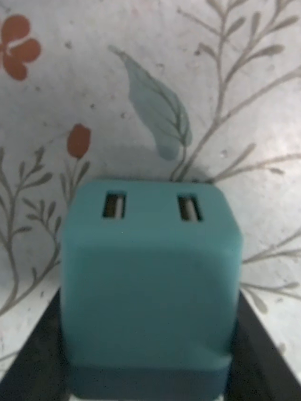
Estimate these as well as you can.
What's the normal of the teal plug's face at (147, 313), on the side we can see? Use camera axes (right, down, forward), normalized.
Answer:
x=0.00, y=0.42, z=-0.91
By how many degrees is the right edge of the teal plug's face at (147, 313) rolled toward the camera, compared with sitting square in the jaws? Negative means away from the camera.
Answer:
2
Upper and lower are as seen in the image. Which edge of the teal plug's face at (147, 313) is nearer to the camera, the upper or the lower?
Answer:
The upper edge.
